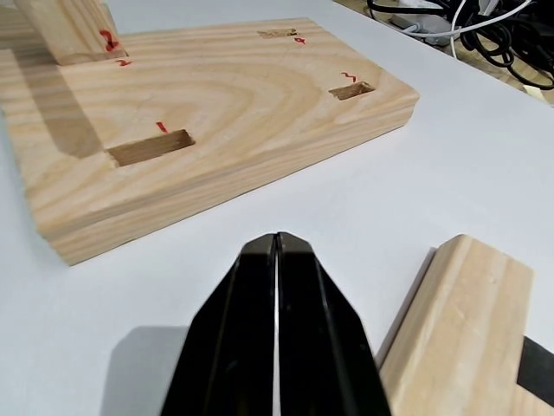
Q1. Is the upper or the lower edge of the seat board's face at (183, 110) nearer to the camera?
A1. the lower edge

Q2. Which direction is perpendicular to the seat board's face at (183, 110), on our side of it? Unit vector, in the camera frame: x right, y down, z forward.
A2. (0.16, -0.61, -0.78)

